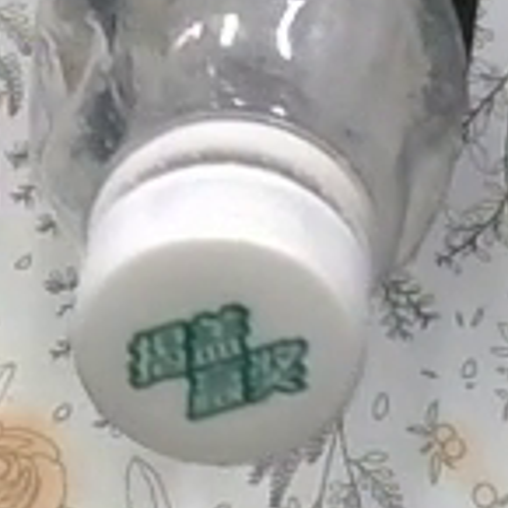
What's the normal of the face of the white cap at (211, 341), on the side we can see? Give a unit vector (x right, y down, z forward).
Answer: x=-0.04, y=0.54, z=-0.84
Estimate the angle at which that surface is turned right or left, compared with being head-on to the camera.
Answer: 5° left
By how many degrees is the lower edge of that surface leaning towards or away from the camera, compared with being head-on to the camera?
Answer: 36° away from the camera
